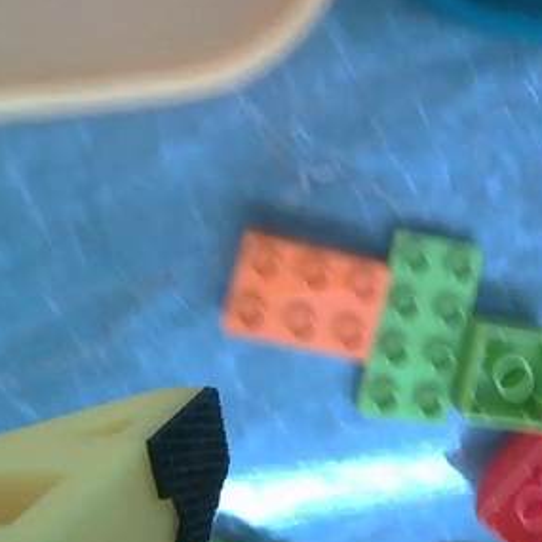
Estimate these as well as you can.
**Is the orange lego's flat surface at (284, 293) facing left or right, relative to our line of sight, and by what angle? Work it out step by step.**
Normal (right, down, forward): (0.02, 0.16, -0.99)
Result: 2° right

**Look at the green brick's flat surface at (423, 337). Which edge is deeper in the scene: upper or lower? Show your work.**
Normal (right, down, forward): (0.00, 0.16, -0.99)
Result: lower

